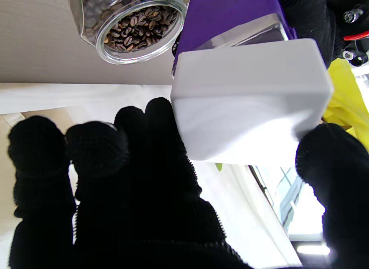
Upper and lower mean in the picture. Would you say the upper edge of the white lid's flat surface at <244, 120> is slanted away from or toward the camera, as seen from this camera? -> Toward
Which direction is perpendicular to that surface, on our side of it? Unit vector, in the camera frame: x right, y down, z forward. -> [-0.11, 0.69, -0.72]
